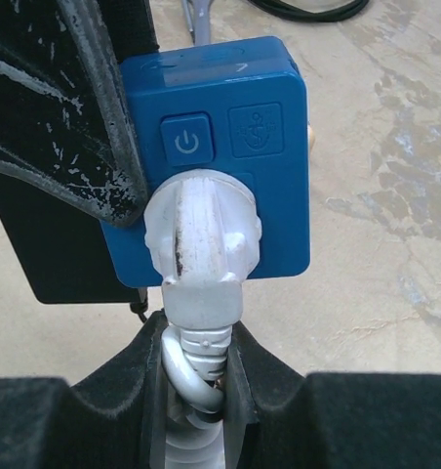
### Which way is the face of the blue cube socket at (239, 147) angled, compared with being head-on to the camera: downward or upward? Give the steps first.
Normal (right, down, forward): (0.04, 0.48, -0.88)
Result: Down

